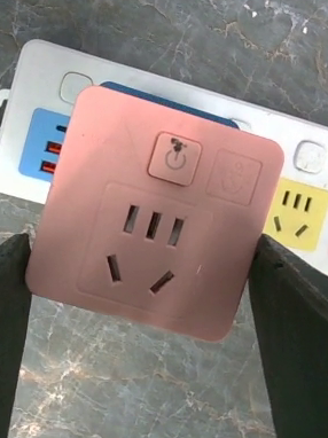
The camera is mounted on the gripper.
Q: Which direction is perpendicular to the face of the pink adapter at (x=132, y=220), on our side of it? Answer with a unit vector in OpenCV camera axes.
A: [0.09, 0.13, -0.99]
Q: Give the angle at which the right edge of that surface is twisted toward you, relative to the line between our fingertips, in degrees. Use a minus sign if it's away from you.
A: -3
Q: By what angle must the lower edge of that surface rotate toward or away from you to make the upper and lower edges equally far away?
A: Turn it toward me by 8°.
